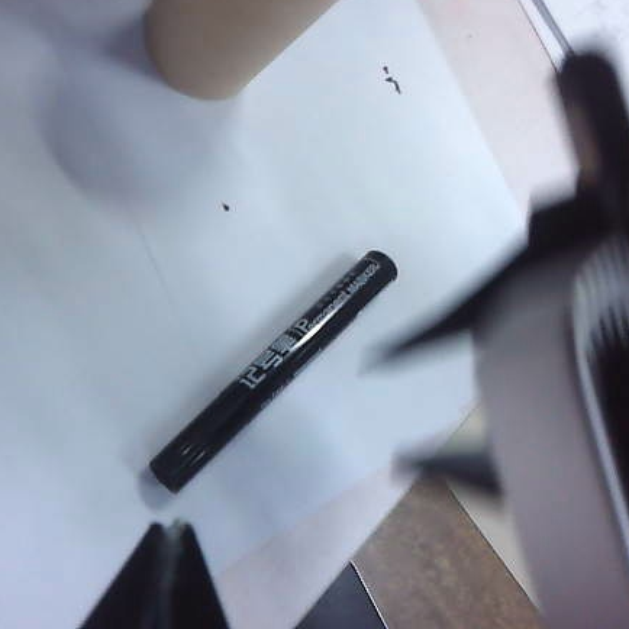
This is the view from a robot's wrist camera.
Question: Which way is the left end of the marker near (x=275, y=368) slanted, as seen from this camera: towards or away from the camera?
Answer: towards

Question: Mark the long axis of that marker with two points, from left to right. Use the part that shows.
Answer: (x=158, y=479) and (x=390, y=259)

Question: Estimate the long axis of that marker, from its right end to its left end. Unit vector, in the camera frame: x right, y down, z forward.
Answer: x=-0.63, y=0.59, z=-0.50

